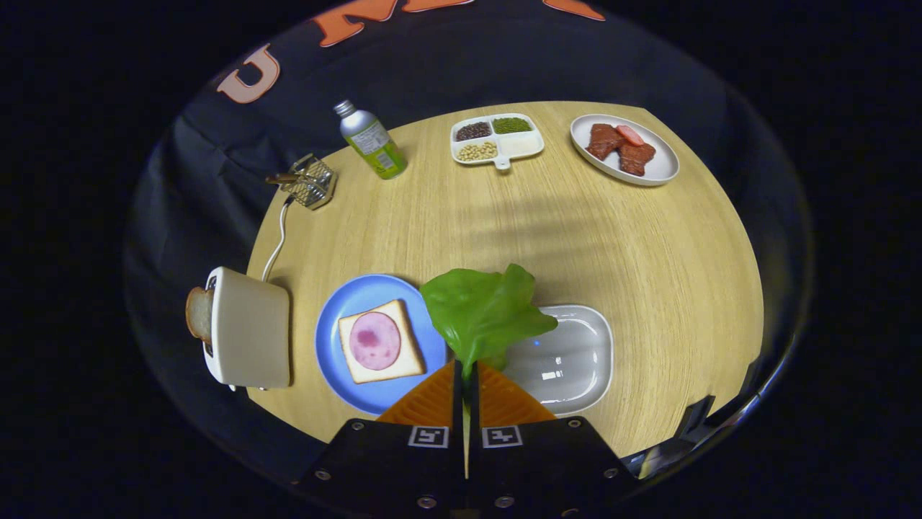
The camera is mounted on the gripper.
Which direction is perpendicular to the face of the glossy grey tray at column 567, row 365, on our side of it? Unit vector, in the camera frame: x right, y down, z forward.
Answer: (-0.28, -0.32, -0.91)
